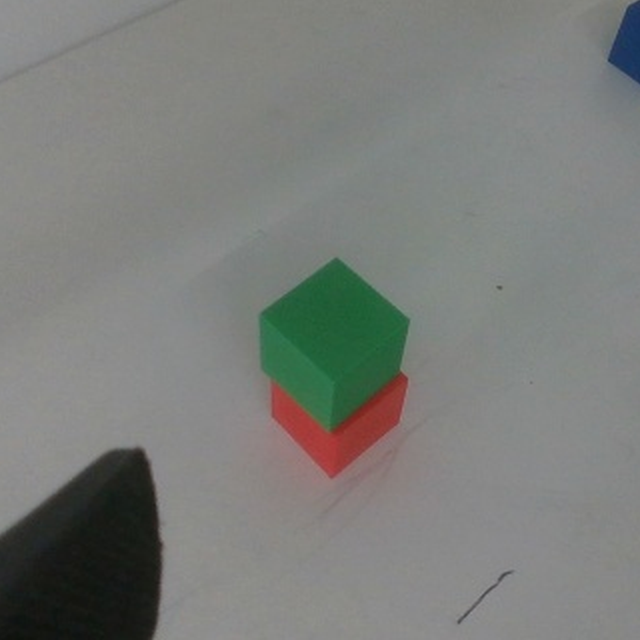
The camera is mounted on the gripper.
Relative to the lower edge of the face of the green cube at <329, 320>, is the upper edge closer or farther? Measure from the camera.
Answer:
Farther.
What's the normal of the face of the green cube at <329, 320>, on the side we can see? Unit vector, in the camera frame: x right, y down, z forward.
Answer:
x=0.05, y=-0.44, z=-0.90
